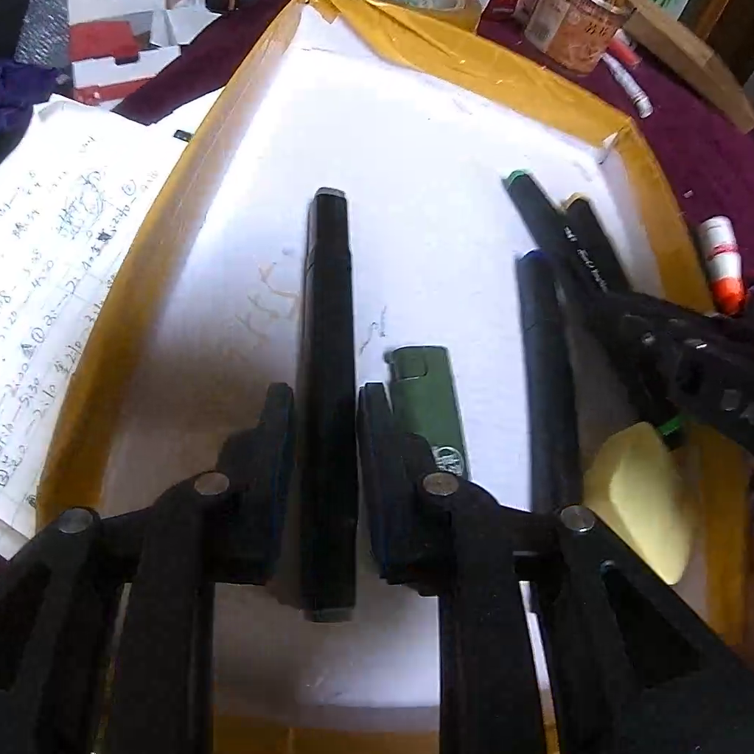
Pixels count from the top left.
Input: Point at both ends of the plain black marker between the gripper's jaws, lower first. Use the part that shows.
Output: (x=327, y=622) and (x=325, y=188)
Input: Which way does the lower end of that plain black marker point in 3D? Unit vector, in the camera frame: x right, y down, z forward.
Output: x=0.06, y=0.92, z=-0.38
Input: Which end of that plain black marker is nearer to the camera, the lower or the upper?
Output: the lower end
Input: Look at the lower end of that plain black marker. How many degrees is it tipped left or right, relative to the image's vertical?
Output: 0°
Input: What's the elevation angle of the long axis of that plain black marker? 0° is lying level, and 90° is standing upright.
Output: 1°
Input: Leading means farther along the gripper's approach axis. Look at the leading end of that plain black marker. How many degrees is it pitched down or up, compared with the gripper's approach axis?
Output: up by 40°
